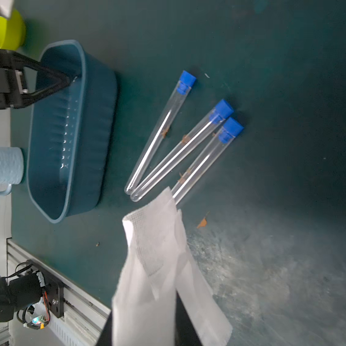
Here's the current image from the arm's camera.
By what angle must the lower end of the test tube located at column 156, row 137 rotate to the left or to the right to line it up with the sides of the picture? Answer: Turn it right by 28°
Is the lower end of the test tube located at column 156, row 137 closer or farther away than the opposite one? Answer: Farther away
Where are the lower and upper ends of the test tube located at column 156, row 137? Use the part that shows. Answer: column 127, row 193 and column 190, row 73
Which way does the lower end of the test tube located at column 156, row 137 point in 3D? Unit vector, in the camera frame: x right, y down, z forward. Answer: x=-0.51, y=0.79, z=0.33
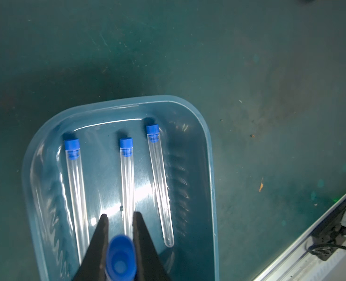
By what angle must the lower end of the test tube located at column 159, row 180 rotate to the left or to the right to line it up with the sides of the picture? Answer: Turn it left by 9°
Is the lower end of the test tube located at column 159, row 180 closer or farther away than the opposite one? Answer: Farther away
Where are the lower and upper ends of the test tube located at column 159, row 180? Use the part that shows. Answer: column 169, row 247 and column 151, row 124
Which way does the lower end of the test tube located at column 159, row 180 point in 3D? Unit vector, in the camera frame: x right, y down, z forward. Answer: x=0.12, y=0.96, z=0.26
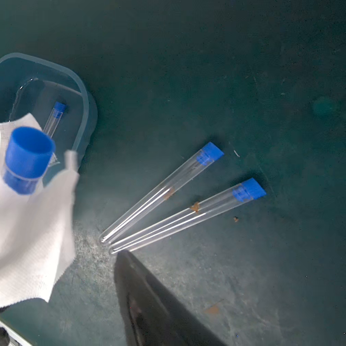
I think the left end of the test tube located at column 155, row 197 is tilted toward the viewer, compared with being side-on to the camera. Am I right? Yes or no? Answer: No
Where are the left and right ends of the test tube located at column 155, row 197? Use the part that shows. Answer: column 100, row 241 and column 217, row 147
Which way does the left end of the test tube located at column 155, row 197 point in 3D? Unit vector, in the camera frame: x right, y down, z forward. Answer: x=-0.73, y=0.68, z=0.10
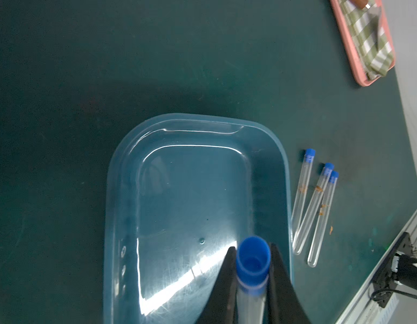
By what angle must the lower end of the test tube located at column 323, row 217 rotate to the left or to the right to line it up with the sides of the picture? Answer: Turn it right by 14°
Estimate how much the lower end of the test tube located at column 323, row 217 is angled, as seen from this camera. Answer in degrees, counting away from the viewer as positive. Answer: -4
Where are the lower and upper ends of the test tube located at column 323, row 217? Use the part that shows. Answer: column 310, row 267 and column 335, row 171
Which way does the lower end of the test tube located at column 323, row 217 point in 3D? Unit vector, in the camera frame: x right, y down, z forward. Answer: x=-0.39, y=0.91, z=-0.11
